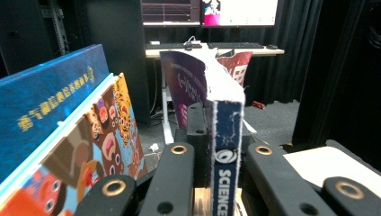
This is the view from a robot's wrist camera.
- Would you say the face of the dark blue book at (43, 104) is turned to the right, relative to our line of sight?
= yep
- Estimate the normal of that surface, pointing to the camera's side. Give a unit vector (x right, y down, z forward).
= [0.99, -0.12, 0.05]
